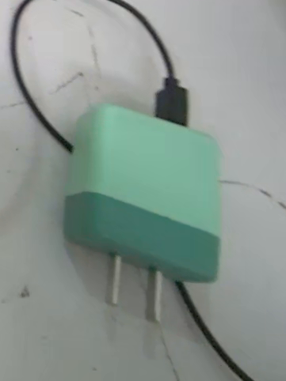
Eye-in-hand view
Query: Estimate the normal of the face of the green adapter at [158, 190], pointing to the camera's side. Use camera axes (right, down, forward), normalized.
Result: x=0.45, y=-0.15, z=-0.88
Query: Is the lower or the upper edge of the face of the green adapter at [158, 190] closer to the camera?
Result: lower
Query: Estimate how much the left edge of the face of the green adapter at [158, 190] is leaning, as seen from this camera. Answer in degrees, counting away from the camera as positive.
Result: -28
